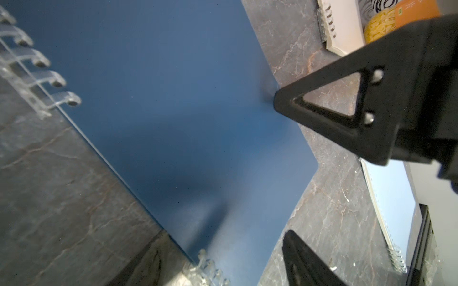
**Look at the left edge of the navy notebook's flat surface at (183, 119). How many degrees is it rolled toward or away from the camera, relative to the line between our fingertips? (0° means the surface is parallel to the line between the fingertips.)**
32 degrees toward the camera

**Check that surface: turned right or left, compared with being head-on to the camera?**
right

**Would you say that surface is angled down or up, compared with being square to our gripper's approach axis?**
up

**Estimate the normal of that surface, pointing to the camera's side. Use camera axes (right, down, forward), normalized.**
x=0.53, y=-0.12, z=-0.84

